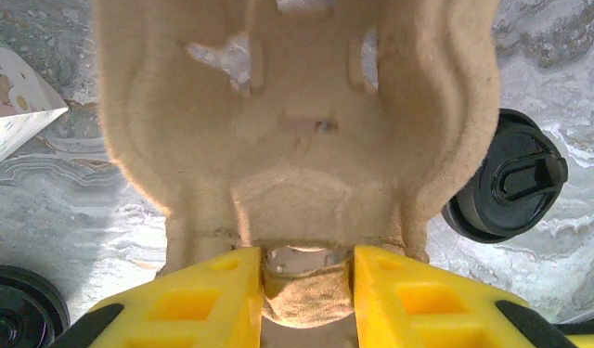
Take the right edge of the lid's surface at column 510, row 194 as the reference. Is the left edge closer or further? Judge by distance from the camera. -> Closer.
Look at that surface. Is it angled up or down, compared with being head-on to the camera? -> Down.
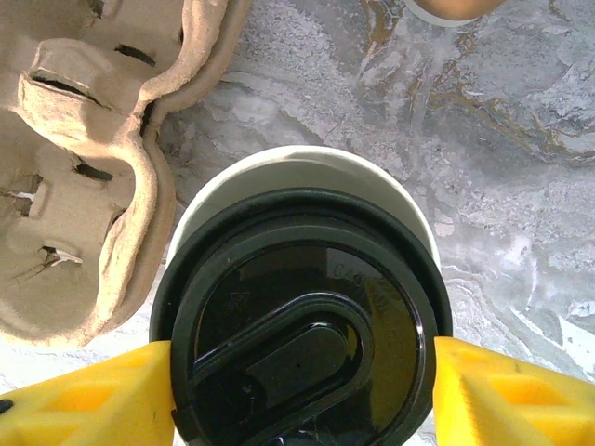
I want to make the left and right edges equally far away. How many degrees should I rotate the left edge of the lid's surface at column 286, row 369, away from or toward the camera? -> Turn it 1 degree away from the camera.
